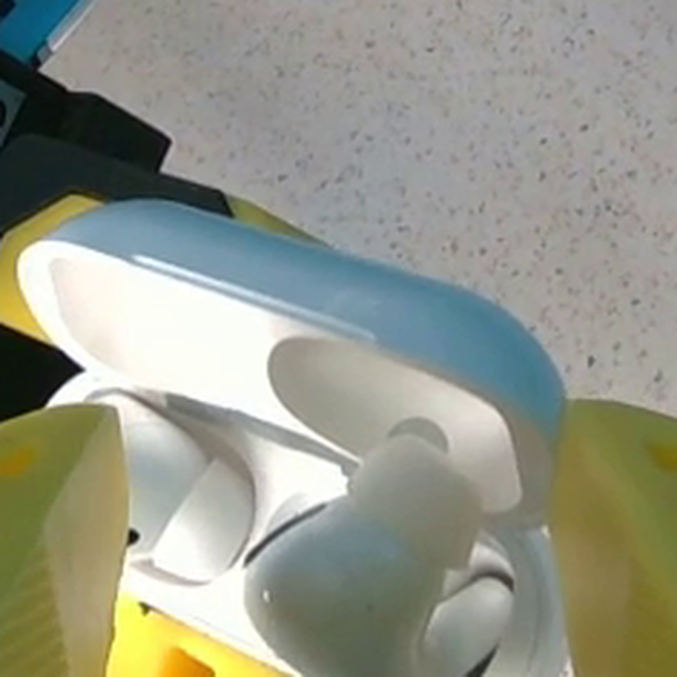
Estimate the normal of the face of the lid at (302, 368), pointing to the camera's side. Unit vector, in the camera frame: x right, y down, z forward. (-0.44, 0.63, -0.65)
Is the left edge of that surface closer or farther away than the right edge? farther away
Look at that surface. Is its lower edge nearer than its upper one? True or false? false
